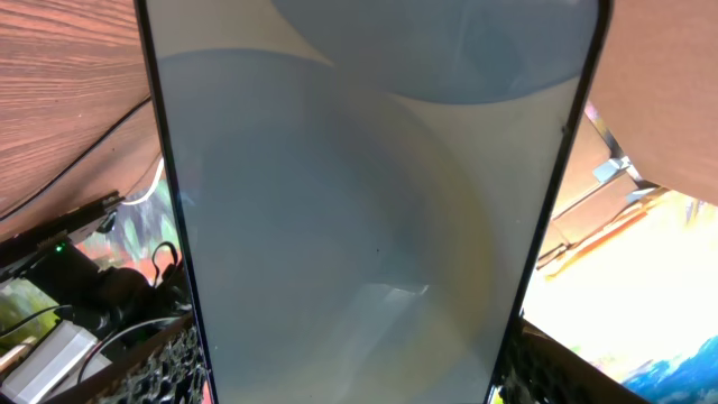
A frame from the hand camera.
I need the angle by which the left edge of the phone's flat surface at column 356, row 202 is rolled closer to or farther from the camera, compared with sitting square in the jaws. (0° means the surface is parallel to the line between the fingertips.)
0°
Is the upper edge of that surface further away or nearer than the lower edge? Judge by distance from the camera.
nearer
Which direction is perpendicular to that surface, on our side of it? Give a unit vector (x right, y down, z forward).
x=-0.01, y=0.38, z=-0.93
